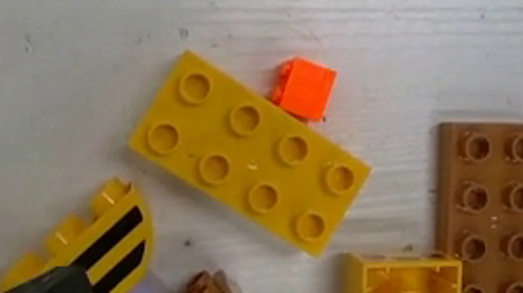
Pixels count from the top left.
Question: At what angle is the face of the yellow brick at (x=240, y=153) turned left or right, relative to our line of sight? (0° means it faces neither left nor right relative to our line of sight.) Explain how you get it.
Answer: Normal (right, down, forward): (0.14, 0.08, -0.99)
Result: 6 degrees right

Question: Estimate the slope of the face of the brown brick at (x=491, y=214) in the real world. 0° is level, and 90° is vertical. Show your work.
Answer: Normal (right, down, forward): (0.11, 0.05, -0.99)
Up: (0.14, 0.05, -0.99)
Result: 2 degrees

